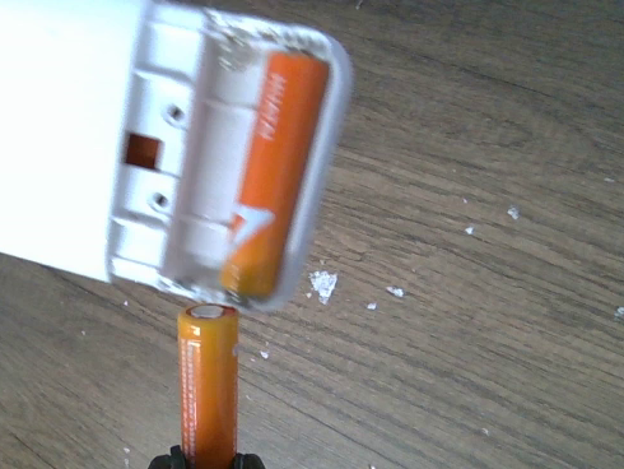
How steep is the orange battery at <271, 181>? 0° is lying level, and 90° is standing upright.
13°
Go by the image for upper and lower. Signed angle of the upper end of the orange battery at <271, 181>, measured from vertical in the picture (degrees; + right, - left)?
13
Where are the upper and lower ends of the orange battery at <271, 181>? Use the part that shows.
<300, 54> and <245, 295>
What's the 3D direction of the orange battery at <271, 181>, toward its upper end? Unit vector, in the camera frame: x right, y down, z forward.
[0.24, -0.96, -0.13]
